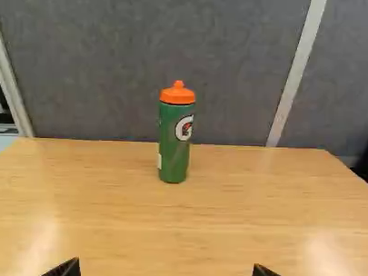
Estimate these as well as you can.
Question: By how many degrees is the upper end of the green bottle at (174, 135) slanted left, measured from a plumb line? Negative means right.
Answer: -1

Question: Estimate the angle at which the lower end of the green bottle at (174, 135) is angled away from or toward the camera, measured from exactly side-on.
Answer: Away by 20 deg

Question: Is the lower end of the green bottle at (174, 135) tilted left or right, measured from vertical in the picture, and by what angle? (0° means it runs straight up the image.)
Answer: Left by 4 deg

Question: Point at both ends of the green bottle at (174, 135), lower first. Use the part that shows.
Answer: (171, 183) and (178, 80)

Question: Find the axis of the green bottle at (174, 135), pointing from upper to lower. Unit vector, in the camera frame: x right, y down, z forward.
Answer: x=-0.09, y=0.94, z=0.33

